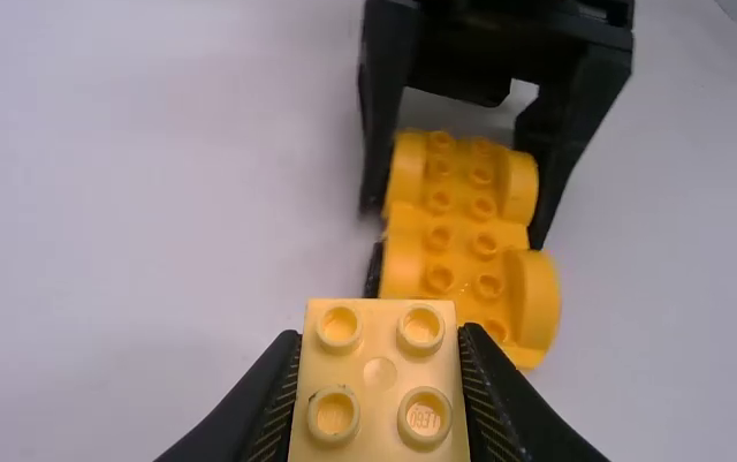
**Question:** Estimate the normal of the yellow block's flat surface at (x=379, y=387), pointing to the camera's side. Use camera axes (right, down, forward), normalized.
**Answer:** (0.02, -0.51, -0.86)

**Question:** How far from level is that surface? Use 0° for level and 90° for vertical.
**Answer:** 8°

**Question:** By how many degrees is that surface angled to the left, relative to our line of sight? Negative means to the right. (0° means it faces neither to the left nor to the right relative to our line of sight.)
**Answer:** -2

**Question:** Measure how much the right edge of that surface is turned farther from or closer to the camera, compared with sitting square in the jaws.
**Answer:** Farther by 2°

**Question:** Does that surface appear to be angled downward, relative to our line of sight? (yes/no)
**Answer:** No

